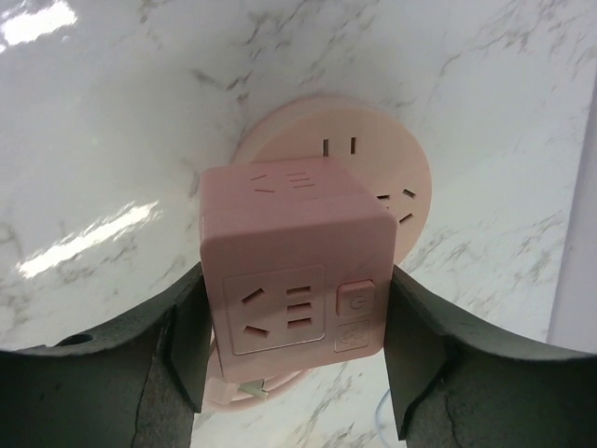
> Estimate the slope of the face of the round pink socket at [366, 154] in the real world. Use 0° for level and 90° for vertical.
11 deg.
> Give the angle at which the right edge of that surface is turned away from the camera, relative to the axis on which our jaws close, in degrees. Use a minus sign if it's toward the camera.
14
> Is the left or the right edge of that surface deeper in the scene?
Right.
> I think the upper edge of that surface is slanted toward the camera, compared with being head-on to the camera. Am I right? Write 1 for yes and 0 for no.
1
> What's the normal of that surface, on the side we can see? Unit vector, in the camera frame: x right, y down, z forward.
x=0.23, y=0.39, z=-0.89
